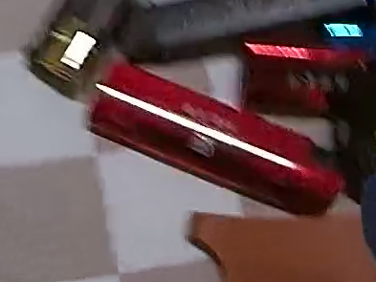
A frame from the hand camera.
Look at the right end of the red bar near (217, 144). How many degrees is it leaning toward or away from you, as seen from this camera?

3° away.

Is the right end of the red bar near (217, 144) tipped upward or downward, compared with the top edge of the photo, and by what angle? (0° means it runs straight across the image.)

24° down.

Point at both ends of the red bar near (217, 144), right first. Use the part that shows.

(340, 198) and (94, 87)

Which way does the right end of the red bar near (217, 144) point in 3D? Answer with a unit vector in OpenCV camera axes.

x=0.91, y=0.42, z=-0.01

